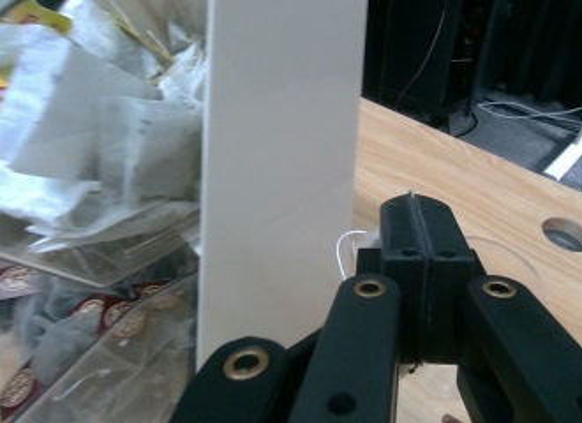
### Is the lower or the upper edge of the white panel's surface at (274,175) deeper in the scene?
The lower edge.

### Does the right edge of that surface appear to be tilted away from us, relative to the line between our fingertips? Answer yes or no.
Yes.

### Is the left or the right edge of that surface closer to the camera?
The left edge.

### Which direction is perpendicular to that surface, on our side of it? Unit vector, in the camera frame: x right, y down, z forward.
[0.63, 0.48, -0.61]

